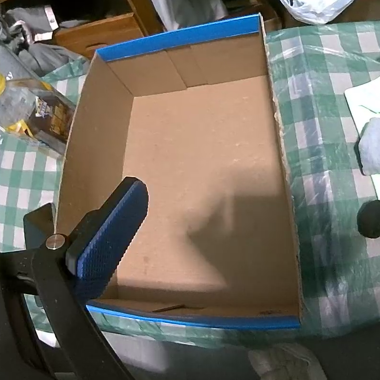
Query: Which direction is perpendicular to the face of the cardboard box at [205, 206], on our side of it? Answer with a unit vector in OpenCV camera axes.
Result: [-0.35, -0.28, -0.90]
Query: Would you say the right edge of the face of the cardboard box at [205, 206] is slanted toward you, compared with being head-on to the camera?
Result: yes
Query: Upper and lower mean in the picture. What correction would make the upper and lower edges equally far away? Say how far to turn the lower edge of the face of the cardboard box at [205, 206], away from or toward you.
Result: turn it away from me by 13°
